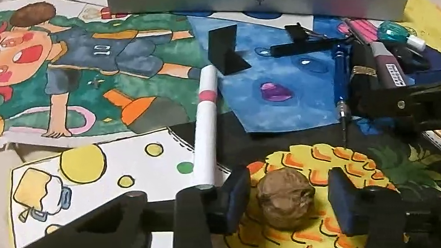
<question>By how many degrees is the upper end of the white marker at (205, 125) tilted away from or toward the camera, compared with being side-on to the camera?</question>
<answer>away by 48 degrees</answer>
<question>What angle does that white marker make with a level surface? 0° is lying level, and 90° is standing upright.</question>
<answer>0 degrees</answer>
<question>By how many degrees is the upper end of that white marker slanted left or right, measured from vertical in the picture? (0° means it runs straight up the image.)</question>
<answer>right by 3 degrees</answer>
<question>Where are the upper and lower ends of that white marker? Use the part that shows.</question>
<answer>(209, 64) and (204, 186)</answer>
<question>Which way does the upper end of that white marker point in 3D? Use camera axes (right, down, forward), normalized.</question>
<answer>(0.00, -0.70, 0.72)</answer>
